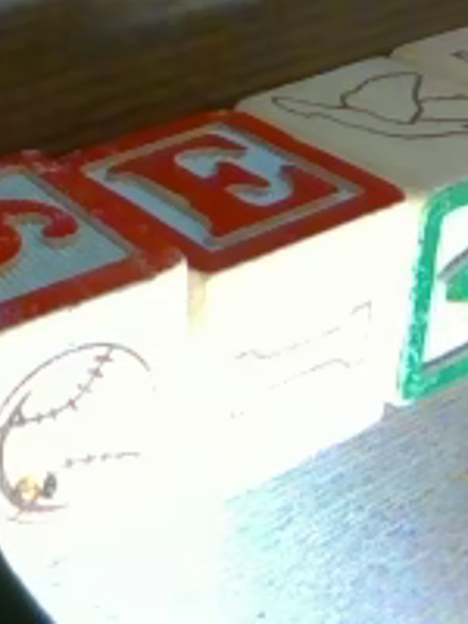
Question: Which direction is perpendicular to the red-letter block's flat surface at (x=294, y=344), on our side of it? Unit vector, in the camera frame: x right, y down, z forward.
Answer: [0.66, 0.47, -0.59]

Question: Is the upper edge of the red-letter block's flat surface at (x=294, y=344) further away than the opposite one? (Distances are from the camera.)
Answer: nope

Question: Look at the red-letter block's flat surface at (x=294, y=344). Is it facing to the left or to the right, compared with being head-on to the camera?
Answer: right

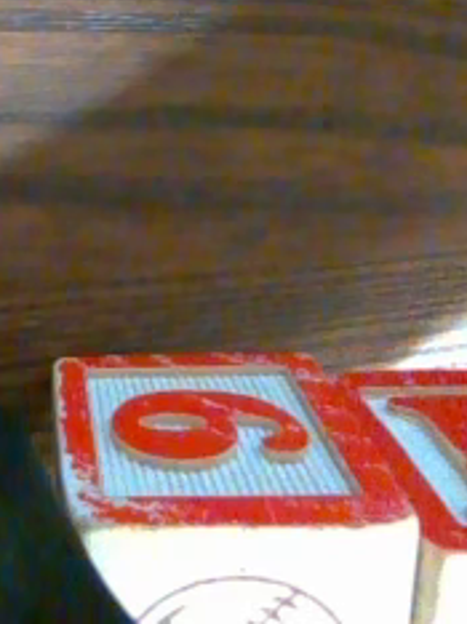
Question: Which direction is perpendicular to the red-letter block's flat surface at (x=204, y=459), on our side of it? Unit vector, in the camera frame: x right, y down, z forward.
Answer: [0.10, -0.86, -0.49]

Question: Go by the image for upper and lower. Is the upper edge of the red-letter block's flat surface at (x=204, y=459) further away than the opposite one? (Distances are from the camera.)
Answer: yep

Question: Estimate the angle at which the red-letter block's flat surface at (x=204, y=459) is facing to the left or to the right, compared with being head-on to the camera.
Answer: 10 degrees right

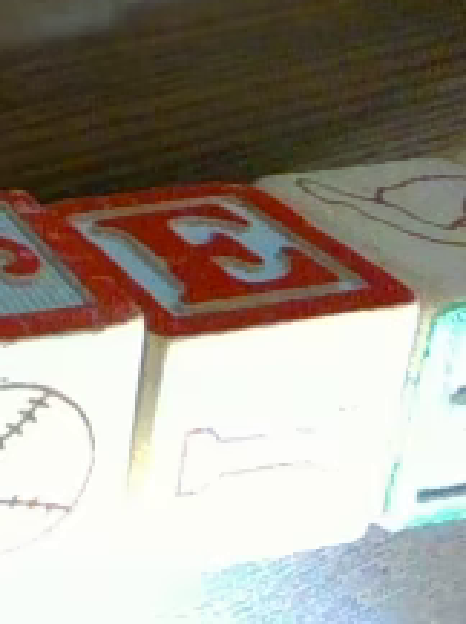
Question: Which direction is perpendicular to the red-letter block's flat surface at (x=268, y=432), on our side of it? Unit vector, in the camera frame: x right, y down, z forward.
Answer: [0.54, 0.51, -0.67]

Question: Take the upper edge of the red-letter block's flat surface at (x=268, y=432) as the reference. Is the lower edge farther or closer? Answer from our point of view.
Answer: farther

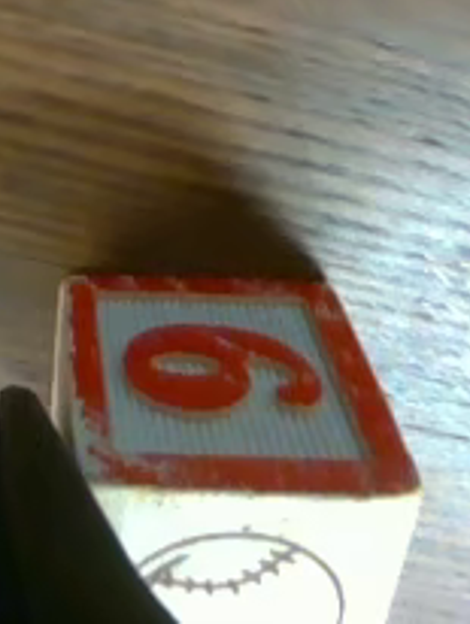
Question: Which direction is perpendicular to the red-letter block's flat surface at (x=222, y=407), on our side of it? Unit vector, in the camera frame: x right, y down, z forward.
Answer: [0.19, -0.72, -0.67]

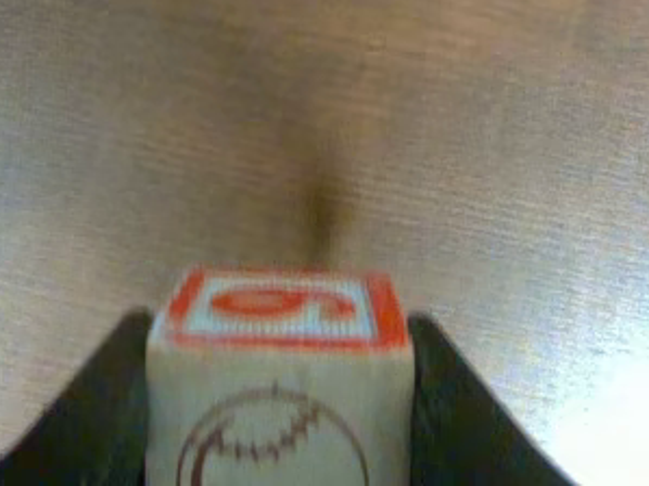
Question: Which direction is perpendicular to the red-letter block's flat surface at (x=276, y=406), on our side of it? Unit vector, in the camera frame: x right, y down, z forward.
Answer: [0.11, 0.16, -0.98]

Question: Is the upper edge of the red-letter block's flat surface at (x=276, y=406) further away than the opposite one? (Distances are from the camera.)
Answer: nope

